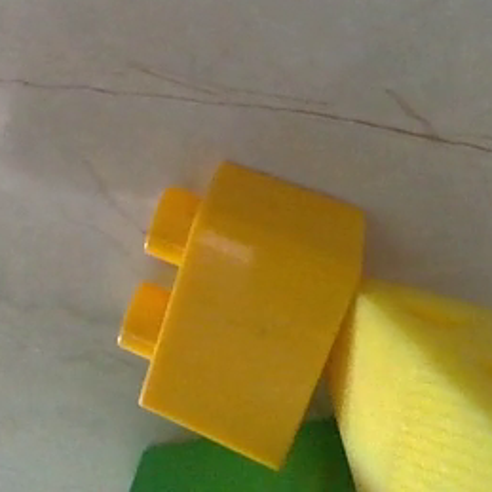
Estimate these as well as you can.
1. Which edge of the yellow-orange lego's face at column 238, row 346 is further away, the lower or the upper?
The lower edge.
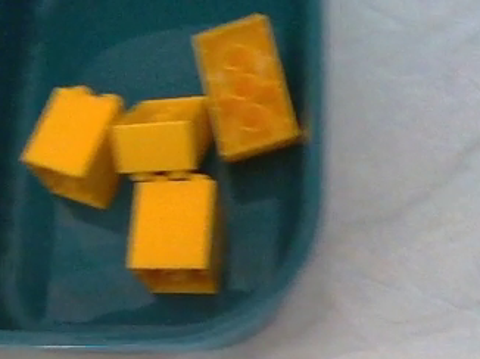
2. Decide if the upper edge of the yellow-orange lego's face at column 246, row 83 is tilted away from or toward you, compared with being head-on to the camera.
Away from me.
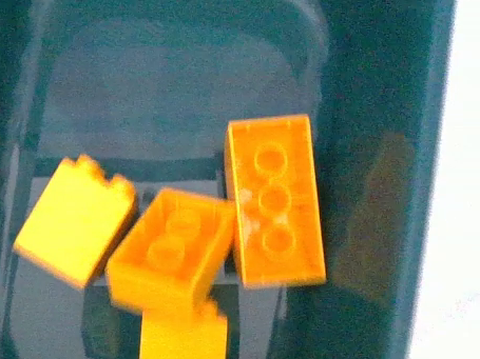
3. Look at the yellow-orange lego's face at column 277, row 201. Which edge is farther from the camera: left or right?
The right edge.
